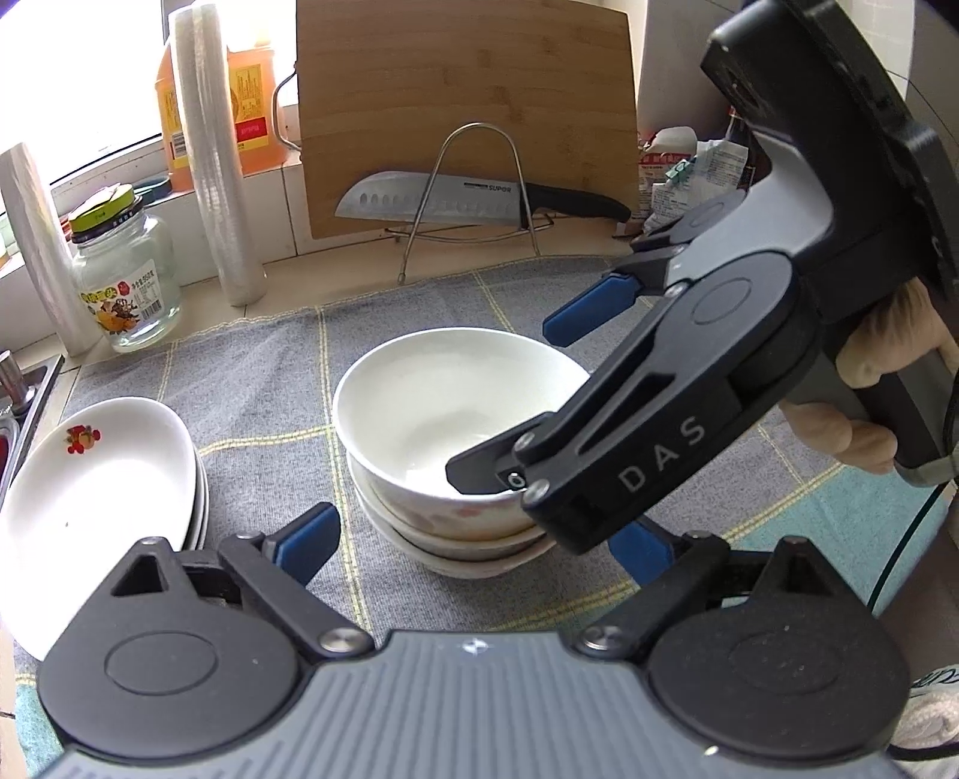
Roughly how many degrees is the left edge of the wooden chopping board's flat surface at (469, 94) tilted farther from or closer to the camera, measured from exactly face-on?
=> Closer by 18°.
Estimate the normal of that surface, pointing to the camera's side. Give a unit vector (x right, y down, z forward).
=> (0.32, 0.40, -0.86)
